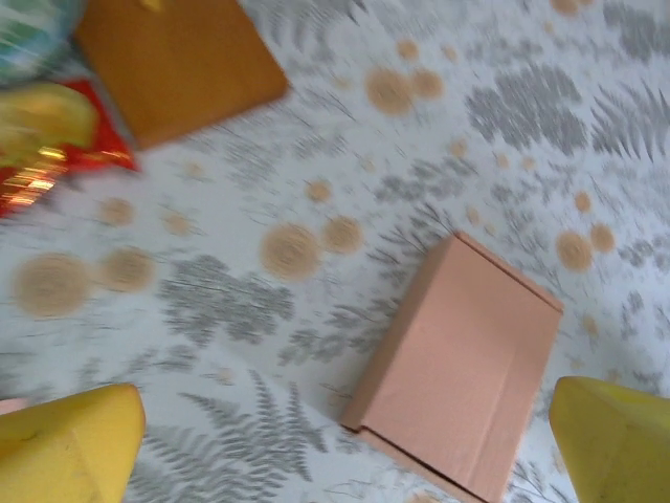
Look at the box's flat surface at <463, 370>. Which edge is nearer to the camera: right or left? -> the left edge
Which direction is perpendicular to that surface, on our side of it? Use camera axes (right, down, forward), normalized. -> x=0.28, y=-0.27, z=-0.92
